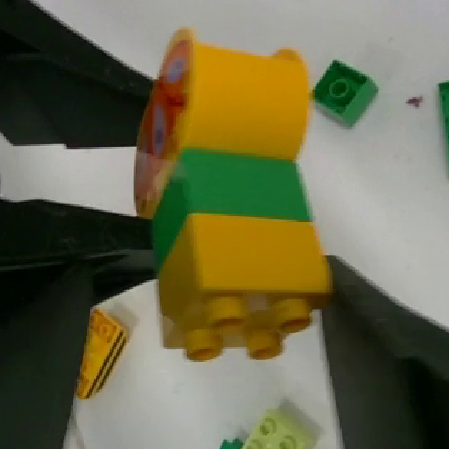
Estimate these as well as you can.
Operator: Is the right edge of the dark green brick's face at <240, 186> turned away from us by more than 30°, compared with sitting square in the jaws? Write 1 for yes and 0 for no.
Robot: 0
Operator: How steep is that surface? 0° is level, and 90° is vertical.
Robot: 51°
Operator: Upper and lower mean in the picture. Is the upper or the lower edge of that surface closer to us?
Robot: lower
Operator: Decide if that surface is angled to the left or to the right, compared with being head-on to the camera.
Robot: right
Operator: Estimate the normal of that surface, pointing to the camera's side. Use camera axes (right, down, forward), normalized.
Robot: [0.29, -0.56, -0.78]
